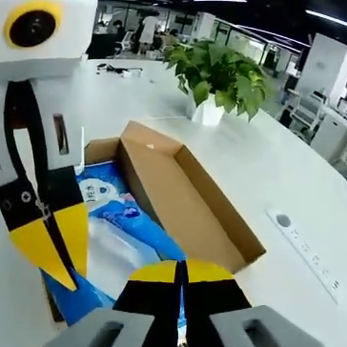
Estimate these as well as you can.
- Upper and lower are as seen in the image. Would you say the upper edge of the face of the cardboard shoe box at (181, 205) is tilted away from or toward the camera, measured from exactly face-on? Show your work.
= Normal (right, down, forward): [0.61, -0.71, -0.35]
Result: Away from the camera.
